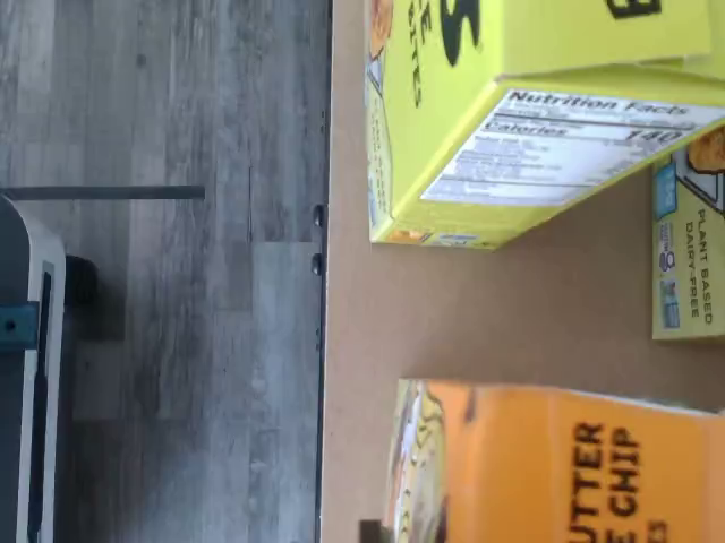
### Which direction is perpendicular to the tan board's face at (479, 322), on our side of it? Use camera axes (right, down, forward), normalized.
[0.06, -0.15, -0.99]

